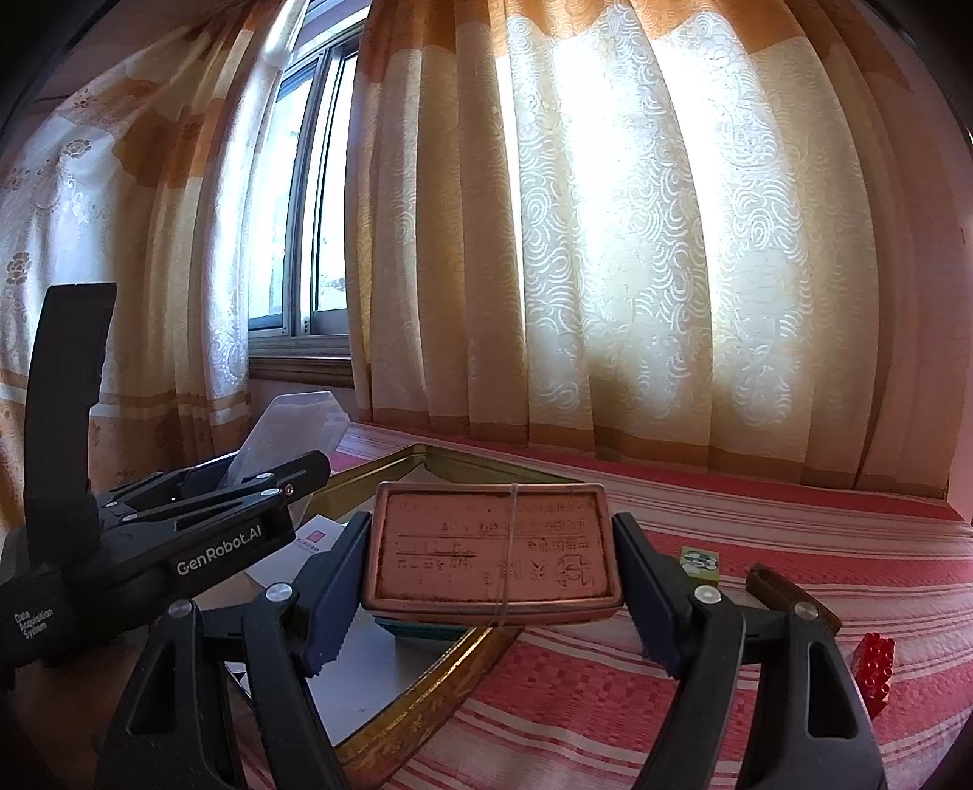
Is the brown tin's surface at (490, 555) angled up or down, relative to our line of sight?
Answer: Up.
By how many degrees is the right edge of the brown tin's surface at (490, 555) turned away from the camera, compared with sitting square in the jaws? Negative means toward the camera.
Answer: 1
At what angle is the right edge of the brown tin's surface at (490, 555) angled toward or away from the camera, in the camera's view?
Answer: Away by 1 degree.
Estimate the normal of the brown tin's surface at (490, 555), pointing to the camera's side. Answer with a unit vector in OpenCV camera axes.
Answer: [0.01, -0.70, -0.72]
